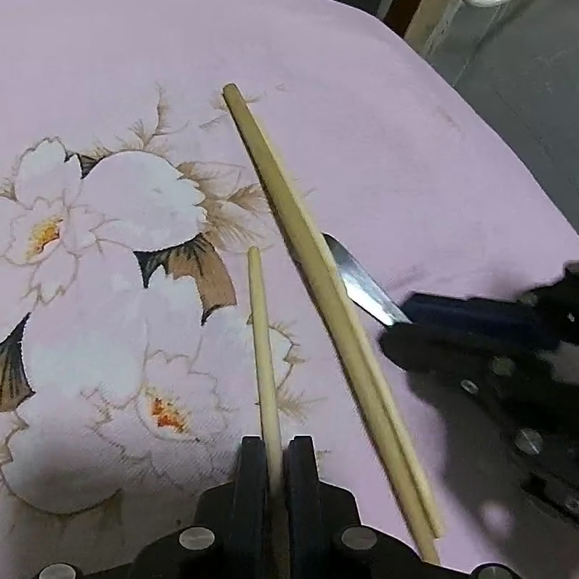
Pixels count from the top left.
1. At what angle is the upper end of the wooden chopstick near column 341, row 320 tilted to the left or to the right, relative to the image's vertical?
24° left
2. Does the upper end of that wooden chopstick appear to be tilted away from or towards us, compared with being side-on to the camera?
away
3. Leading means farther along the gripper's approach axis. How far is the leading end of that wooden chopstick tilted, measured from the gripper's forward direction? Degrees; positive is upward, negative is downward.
52
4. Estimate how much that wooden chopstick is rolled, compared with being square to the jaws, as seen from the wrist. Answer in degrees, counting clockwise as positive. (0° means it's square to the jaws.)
-23
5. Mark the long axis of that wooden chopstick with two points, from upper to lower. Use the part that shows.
column 227, row 84 and column 437, row 563
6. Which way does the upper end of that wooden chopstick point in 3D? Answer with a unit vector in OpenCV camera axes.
(-0.34, -0.83, 0.44)
